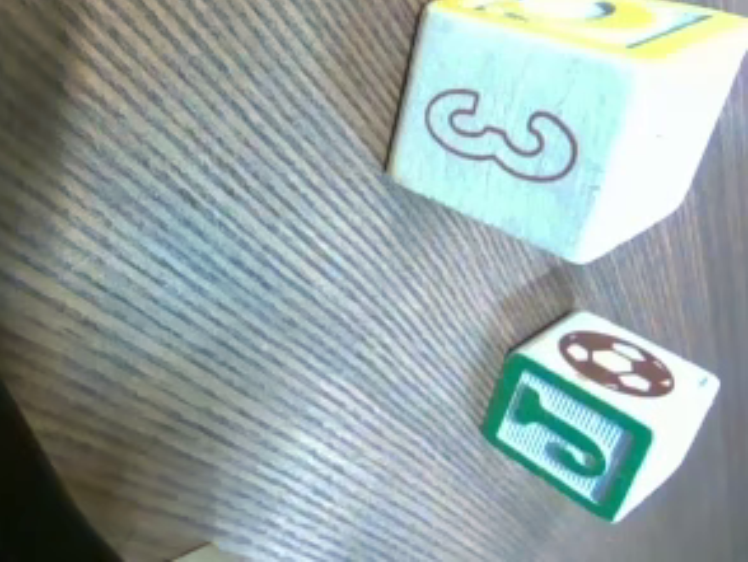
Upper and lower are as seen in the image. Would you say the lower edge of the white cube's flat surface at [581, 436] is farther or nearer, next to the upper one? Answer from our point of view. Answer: Farther
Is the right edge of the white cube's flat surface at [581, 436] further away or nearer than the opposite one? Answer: Nearer
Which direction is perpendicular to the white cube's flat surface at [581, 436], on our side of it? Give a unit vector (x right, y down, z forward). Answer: [-0.56, 0.34, -0.75]
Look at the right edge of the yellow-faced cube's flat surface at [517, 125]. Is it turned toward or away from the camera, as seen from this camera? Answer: Toward
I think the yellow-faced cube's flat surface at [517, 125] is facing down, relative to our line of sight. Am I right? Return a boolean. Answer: True
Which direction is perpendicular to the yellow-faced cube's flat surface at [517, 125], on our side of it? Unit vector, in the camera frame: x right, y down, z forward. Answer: [-0.57, 0.33, -0.75]
